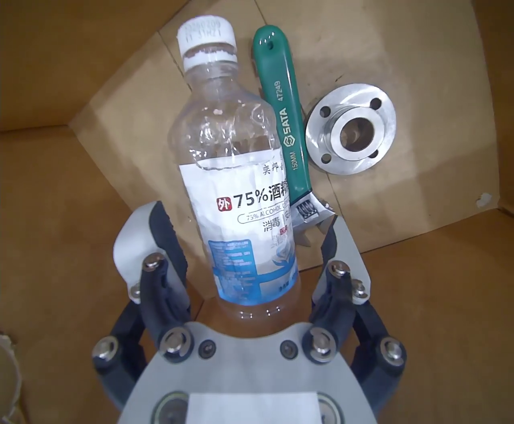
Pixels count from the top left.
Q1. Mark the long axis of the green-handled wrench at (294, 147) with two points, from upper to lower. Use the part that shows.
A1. (265, 25) and (314, 244)

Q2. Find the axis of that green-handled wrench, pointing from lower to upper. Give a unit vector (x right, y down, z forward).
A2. x=-0.28, y=-0.89, z=-0.35

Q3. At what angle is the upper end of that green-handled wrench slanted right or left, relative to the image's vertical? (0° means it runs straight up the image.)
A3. 13 degrees left

